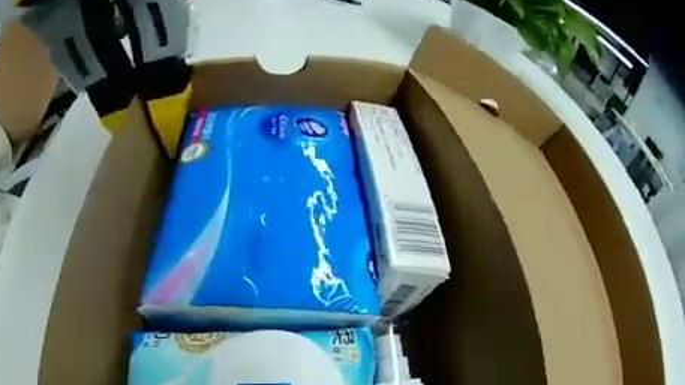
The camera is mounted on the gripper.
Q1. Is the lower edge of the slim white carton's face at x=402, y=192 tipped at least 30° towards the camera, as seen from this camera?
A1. Yes.

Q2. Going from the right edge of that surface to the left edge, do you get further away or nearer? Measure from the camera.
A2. Nearer.

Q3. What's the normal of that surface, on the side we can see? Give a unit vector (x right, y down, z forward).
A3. [0.12, -0.69, -0.72]

